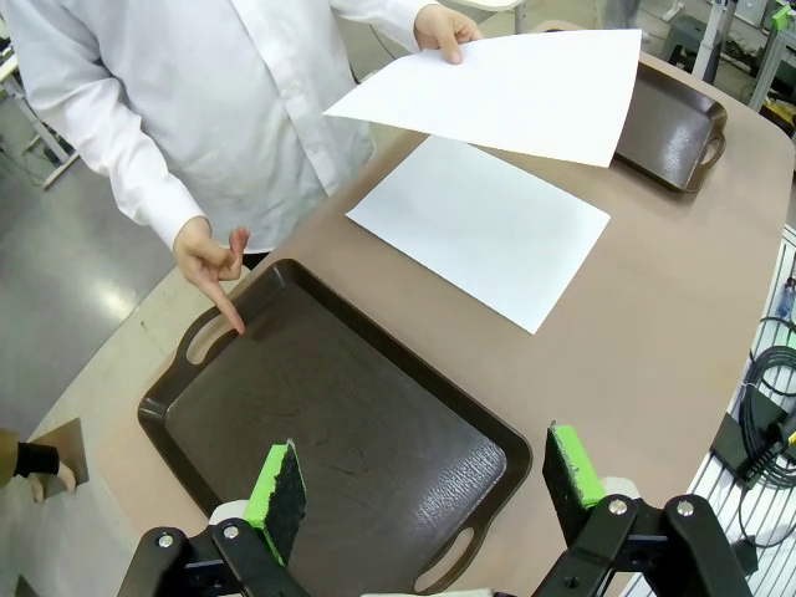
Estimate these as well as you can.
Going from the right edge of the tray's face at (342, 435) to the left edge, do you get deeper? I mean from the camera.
yes
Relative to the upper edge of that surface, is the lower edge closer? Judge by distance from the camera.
yes
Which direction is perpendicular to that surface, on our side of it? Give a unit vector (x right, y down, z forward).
[-0.12, -0.47, -0.88]
